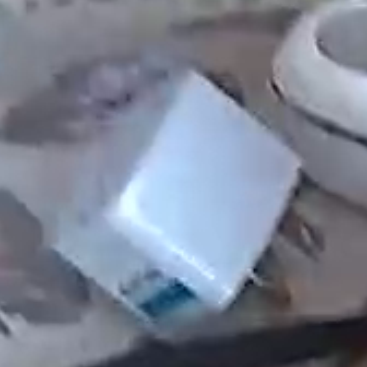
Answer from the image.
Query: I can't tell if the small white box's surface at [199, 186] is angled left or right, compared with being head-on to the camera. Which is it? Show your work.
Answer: Normal (right, down, forward): [0.50, -0.30, -0.81]
Result: Right.
